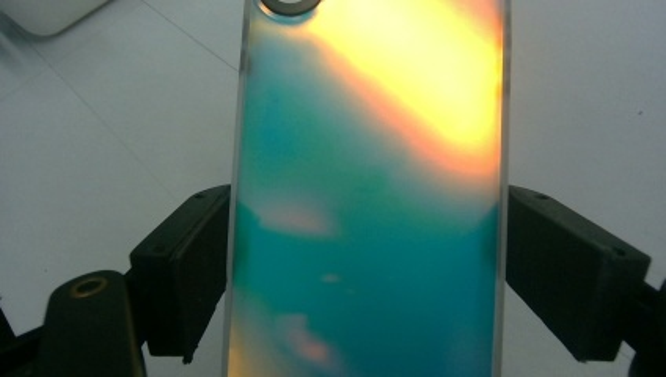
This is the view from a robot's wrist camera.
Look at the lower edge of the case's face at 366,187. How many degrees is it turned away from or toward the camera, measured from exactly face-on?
Toward by 4 degrees.
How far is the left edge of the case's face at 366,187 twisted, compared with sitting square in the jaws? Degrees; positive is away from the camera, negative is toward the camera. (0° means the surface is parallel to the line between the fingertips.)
2
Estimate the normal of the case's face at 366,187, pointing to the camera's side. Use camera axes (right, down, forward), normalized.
[-0.03, -0.07, -1.00]
